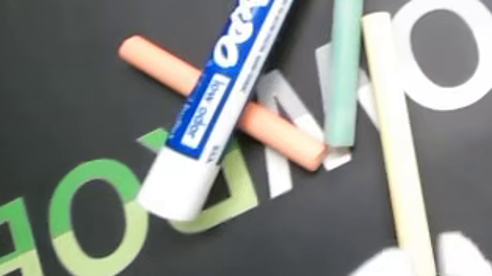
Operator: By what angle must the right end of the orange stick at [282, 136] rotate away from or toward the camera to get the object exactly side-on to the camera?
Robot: turn it 14° away from the camera
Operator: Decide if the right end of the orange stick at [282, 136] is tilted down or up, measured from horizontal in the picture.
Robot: down
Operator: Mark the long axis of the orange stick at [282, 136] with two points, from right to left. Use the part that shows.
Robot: [323, 162] and [241, 110]
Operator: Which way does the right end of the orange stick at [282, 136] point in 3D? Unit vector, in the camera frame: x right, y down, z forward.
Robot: [0.79, 0.53, -0.29]
